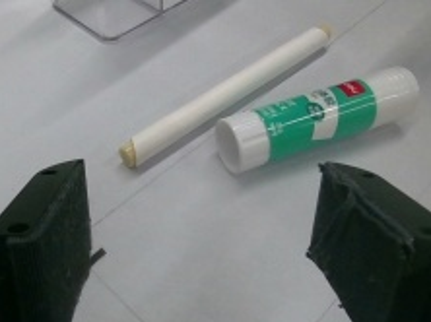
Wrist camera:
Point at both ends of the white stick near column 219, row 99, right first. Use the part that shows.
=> column 329, row 29 and column 122, row 160
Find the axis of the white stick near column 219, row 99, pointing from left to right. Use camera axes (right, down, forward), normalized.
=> x=0.70, y=-0.49, z=0.52
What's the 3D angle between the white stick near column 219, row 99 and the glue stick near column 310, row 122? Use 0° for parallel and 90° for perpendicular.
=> 19°
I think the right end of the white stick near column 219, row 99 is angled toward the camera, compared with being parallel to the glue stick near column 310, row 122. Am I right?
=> no
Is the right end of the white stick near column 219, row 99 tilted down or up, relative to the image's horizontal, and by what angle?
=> up by 32°
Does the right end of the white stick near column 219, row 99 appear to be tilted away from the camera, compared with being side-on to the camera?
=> yes
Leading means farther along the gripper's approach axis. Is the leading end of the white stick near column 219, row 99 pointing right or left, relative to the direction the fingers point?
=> right
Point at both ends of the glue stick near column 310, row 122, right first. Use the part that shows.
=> column 418, row 88 and column 219, row 151
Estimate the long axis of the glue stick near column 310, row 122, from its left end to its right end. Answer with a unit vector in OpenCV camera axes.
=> x=0.90, y=-0.28, z=0.34
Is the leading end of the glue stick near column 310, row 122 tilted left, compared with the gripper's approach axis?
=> no
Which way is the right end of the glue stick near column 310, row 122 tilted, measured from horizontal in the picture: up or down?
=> up
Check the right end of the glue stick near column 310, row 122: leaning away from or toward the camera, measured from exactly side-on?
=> away
